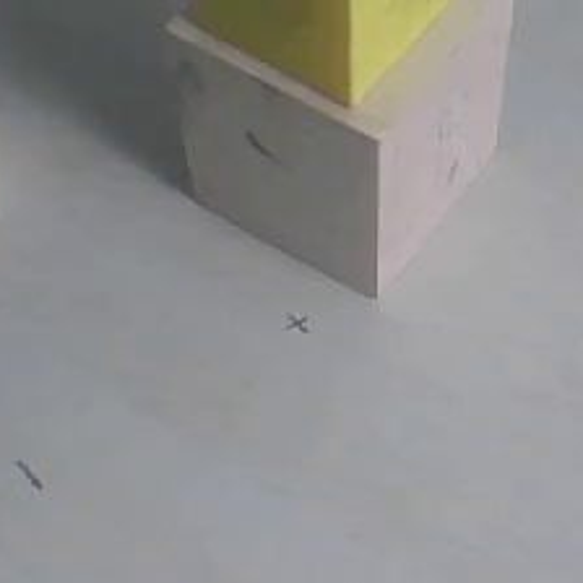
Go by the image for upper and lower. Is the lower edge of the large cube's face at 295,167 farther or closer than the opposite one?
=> Farther.
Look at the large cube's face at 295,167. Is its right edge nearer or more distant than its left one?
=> Nearer.
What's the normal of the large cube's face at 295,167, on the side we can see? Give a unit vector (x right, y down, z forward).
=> [-0.57, 0.67, -0.47]
